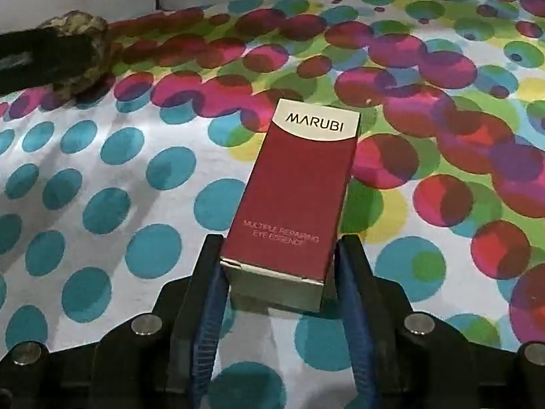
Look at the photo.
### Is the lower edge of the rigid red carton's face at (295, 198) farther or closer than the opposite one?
Closer.

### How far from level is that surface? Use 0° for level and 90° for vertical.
10 degrees.

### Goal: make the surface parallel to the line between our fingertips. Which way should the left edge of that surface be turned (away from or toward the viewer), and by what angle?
Turn it 1 degree toward the viewer.

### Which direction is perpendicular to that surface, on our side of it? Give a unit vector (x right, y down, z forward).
[-0.03, -0.49, -0.87]

